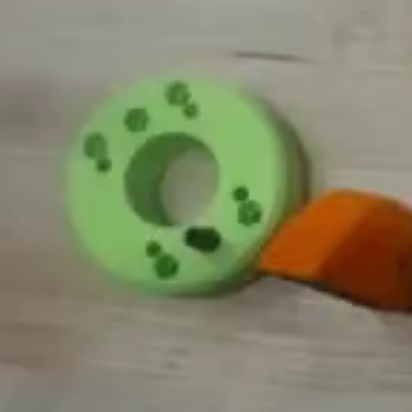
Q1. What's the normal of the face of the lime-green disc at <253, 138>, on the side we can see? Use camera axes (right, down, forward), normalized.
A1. [-0.48, -0.22, -0.85]

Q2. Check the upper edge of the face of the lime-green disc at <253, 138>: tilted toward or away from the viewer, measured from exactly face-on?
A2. away

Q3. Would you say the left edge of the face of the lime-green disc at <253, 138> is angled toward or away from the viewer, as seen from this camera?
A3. away

